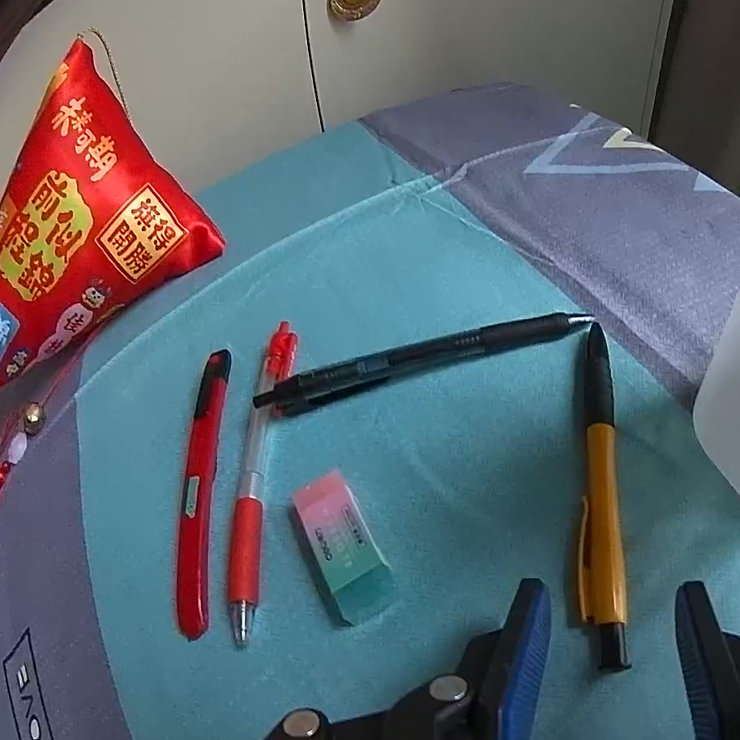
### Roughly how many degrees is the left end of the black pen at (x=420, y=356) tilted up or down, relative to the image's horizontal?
15° down.

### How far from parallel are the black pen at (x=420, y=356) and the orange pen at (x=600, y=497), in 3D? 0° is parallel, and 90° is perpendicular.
68°.

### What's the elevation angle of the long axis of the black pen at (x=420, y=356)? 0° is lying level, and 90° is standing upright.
2°.

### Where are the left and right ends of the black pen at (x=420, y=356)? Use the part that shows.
(x=254, y=408) and (x=592, y=317)

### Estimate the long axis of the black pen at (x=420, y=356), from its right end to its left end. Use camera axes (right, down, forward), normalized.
x=-0.96, y=0.25, z=0.10

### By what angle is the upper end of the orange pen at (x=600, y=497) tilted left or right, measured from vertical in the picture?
1° left.

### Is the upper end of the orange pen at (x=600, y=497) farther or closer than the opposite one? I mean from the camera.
Farther.

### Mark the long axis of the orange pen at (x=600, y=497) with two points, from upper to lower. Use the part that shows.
(x=598, y=323) and (x=604, y=671)

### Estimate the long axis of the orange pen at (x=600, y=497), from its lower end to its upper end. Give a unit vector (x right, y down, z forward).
x=0.25, y=-0.75, z=0.61

